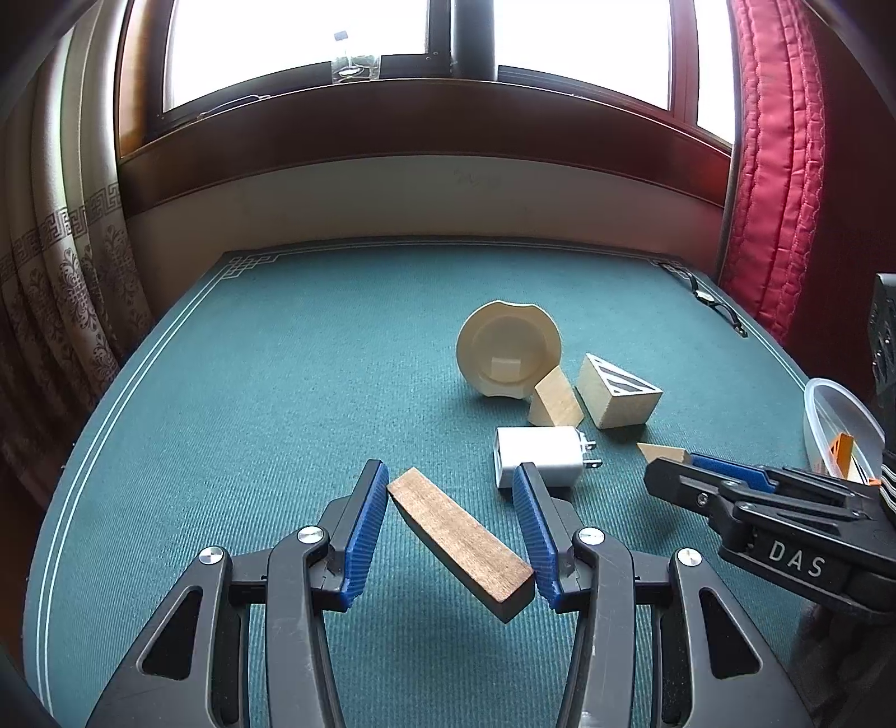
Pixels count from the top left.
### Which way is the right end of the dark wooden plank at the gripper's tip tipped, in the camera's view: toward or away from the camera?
toward the camera

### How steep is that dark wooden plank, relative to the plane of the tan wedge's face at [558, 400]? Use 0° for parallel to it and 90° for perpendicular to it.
56 degrees

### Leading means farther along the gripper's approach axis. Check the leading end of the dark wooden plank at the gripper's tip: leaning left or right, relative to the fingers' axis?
left

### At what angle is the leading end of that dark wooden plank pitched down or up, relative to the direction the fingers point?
11 degrees up

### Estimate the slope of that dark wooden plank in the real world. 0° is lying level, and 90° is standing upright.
13 degrees

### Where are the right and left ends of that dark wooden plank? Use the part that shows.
[528, 604] and [397, 476]

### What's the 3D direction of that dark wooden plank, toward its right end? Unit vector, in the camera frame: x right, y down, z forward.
[0.60, 0.33, -0.73]

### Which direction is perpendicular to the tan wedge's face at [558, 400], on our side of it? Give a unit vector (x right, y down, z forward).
[0.53, -0.25, -0.81]

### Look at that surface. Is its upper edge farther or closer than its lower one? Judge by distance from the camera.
farther

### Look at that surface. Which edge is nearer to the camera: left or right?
the left edge

